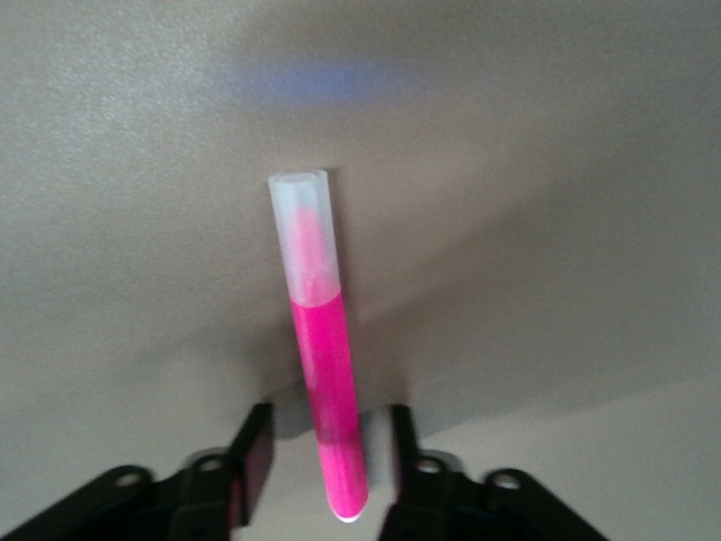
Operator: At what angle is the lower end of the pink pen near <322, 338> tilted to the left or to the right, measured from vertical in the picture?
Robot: 9° right
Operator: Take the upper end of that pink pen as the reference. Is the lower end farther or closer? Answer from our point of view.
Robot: farther
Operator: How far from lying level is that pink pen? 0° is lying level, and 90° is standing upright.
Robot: 2°
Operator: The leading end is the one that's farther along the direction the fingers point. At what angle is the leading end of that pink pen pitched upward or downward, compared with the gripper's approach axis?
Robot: 74° down
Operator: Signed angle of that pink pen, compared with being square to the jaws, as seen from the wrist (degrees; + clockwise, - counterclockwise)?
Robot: -5
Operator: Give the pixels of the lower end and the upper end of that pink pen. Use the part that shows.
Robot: <350, 521> and <296, 171>
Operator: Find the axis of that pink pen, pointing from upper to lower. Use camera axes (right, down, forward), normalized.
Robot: [0.10, 0.92, 0.38]
